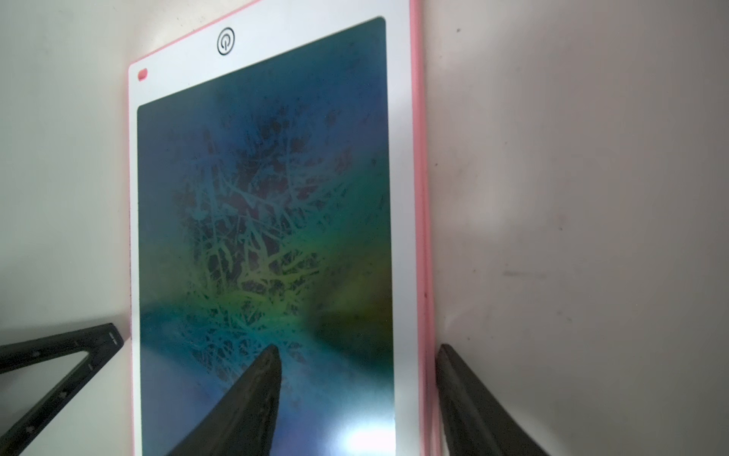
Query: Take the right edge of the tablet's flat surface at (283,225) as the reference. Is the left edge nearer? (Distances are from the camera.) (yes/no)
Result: no
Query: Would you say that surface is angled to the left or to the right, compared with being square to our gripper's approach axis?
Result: left
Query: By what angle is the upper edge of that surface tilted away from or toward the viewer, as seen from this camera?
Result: toward by 4°
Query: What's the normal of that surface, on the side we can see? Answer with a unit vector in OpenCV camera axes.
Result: [-0.33, 0.06, -0.94]
